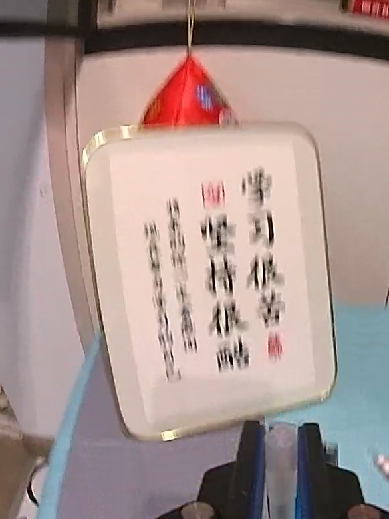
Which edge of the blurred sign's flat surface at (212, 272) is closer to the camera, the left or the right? Left
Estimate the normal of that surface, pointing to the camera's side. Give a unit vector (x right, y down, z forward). (0.18, -0.01, -0.98)
